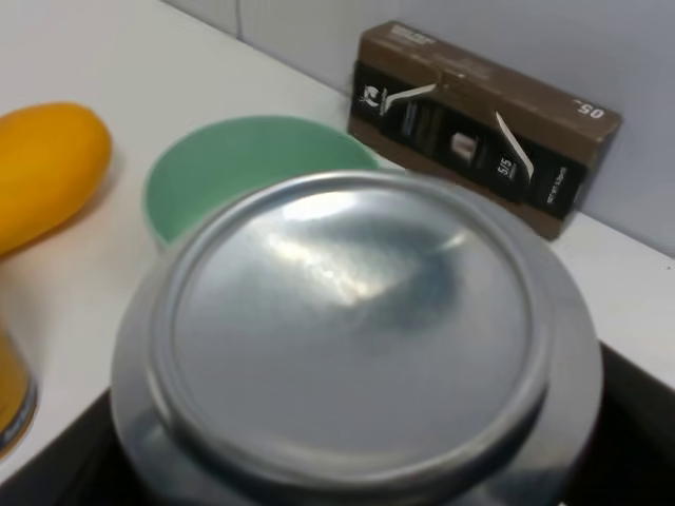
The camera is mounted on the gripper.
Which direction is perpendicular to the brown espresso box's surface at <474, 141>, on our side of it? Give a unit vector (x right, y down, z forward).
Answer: [-0.63, 0.56, -0.54]
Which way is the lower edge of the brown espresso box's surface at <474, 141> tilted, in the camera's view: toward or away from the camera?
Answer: Away from the camera
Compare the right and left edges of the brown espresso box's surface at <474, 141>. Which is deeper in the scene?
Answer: The left edge
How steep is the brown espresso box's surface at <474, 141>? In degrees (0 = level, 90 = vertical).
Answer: 90°
